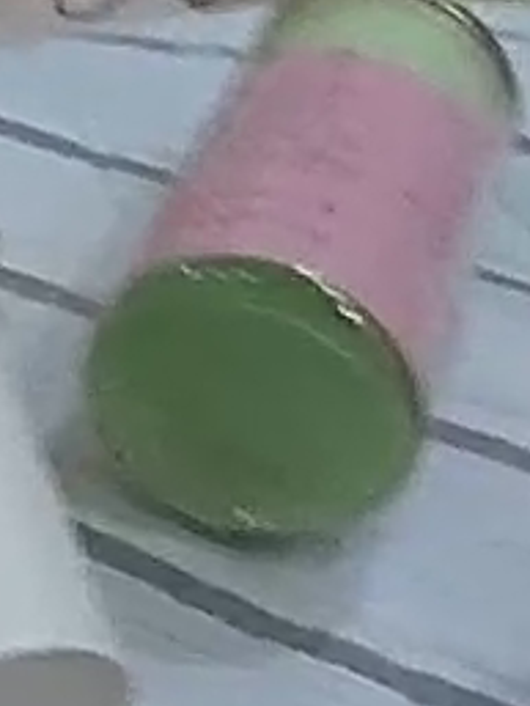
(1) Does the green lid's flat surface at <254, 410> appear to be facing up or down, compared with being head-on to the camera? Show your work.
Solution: Normal (right, down, forward): (-0.24, 0.51, -0.82)
Result: Down.
